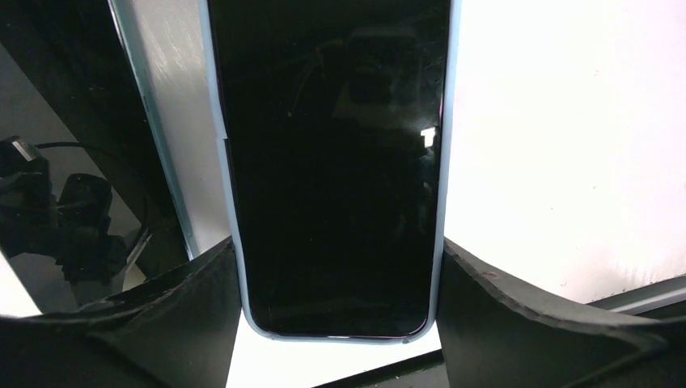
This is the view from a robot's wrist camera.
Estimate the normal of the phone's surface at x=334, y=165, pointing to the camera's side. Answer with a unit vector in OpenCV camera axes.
[0.02, 0.30, -0.95]
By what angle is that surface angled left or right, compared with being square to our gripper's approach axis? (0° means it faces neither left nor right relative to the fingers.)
1 degree right.
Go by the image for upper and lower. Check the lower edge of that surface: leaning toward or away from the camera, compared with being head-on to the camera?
Away from the camera.
